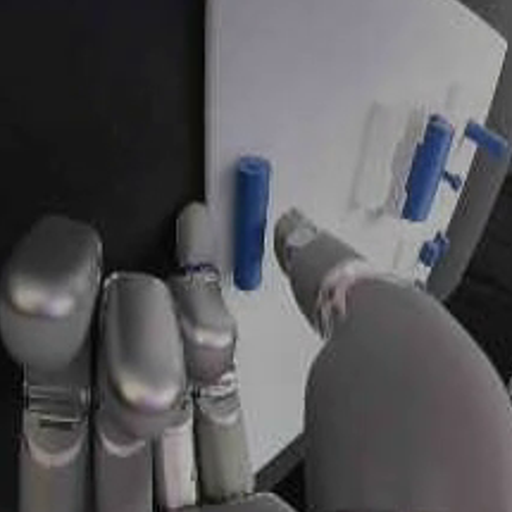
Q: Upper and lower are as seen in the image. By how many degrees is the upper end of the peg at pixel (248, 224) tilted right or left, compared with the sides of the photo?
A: 3° right
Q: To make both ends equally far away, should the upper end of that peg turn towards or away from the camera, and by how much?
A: turn it 32° away from the camera
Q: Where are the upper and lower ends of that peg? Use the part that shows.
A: (252, 155) and (245, 291)
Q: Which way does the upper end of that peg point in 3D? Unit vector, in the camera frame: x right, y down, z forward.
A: (0.07, -0.81, -0.58)
